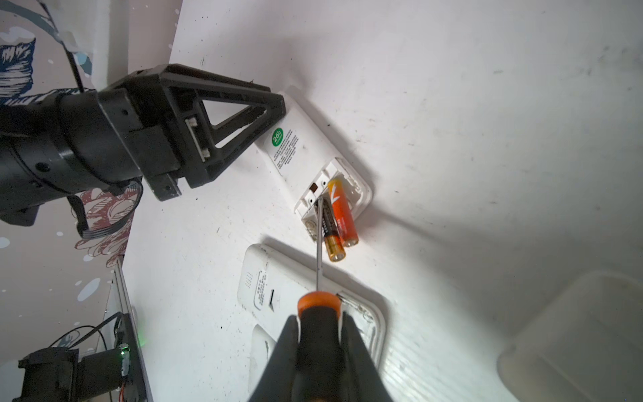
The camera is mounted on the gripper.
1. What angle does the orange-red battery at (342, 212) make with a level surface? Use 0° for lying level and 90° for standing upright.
5 degrees.
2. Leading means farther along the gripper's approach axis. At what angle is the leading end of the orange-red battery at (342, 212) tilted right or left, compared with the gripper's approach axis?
Left by 16 degrees.
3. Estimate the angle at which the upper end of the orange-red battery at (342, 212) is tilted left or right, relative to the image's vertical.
Left by 16 degrees.
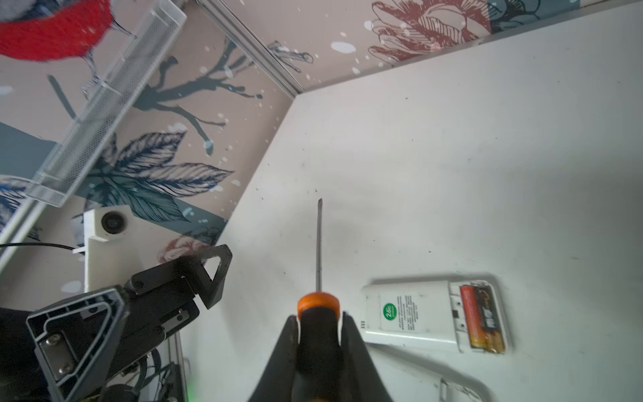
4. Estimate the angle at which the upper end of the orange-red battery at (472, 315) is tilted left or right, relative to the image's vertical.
Left by 10 degrees.
